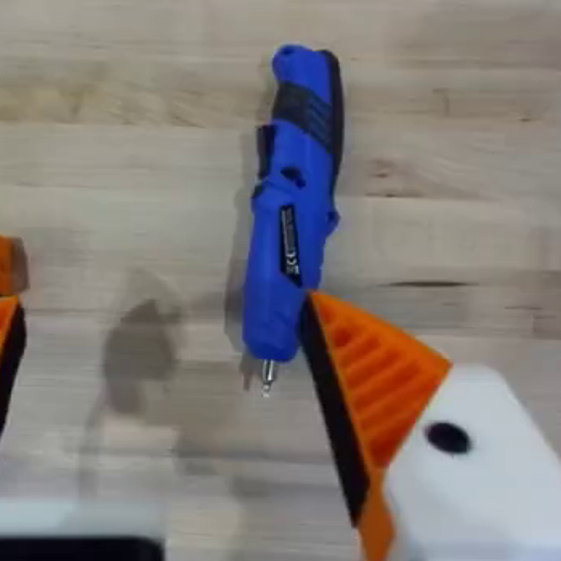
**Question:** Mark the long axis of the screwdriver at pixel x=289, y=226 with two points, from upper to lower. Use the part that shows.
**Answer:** x=319, y=46 and x=262, y=394

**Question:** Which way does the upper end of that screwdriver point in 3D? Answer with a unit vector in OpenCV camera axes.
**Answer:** [0.16, -0.97, 0.17]

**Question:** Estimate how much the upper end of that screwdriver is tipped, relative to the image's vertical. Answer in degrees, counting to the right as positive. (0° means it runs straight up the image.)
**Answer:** 9

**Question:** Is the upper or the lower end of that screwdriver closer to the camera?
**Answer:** lower

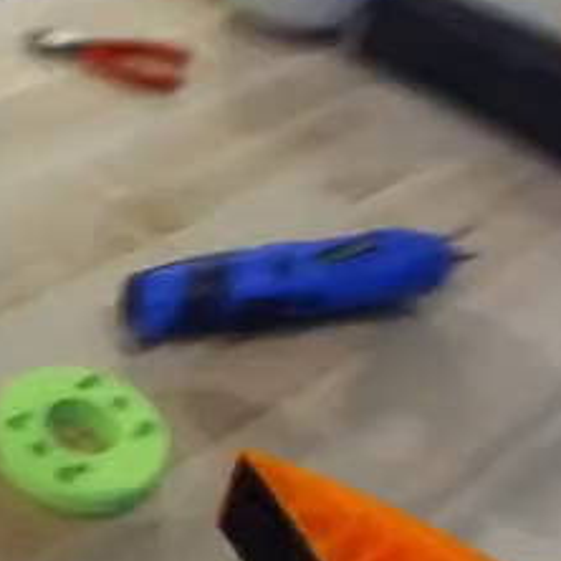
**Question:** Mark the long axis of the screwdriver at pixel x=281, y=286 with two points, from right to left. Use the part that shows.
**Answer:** x=469, y=256 and x=120, y=312

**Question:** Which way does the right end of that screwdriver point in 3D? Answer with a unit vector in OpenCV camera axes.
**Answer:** [0.83, -0.12, 0.55]

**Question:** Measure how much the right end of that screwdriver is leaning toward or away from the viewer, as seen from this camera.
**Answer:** away by 34 degrees

